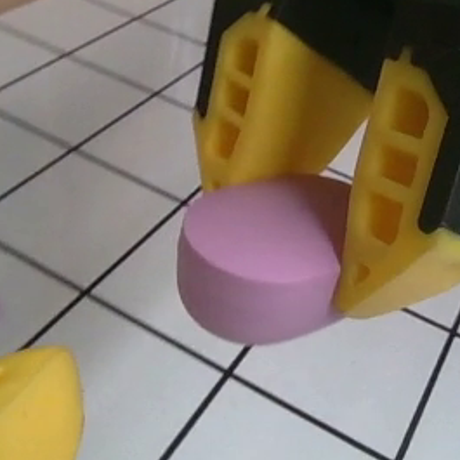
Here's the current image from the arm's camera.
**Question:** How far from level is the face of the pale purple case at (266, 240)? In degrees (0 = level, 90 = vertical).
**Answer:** 4°.

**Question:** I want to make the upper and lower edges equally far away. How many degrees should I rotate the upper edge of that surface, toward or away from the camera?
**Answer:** Turn it toward the camera by 49°.

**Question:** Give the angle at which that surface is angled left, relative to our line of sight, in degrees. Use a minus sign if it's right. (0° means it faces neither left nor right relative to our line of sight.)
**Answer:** -6

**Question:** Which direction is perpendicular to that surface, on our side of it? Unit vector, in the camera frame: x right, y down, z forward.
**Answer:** x=0.04, y=-0.77, z=-0.64

